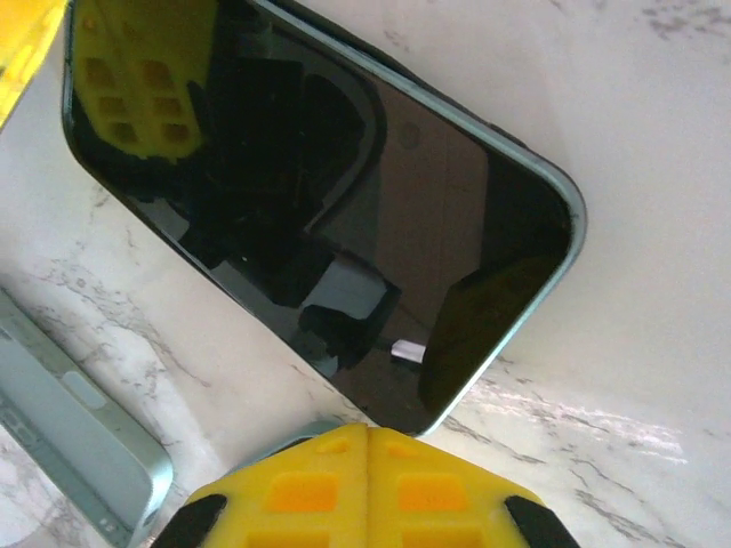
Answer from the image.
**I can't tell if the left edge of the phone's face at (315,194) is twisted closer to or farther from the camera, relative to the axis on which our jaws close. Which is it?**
Farther from the camera.

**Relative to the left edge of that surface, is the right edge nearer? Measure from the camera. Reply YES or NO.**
YES

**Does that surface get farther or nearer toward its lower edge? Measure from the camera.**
Farther.

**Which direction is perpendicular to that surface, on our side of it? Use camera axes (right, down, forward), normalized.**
(-0.46, 0.29, -0.84)

